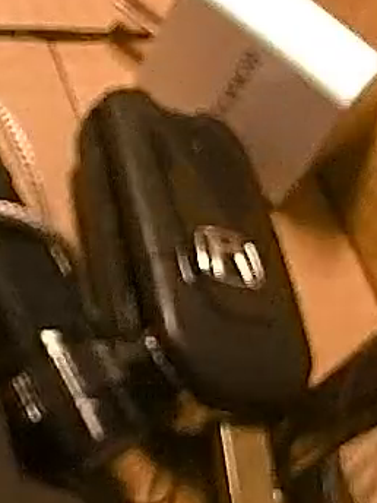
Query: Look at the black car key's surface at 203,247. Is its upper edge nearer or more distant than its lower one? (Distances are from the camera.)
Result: More distant.
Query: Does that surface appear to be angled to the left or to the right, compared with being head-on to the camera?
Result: To the right.
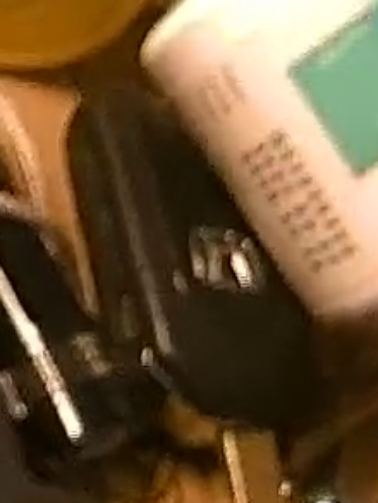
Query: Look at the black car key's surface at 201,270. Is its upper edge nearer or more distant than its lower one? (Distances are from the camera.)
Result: More distant.
